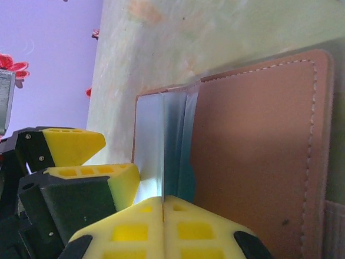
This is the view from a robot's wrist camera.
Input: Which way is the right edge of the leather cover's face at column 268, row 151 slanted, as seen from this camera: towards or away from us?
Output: towards
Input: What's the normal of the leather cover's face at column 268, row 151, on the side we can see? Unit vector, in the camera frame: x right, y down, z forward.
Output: (-0.88, -0.09, -0.46)
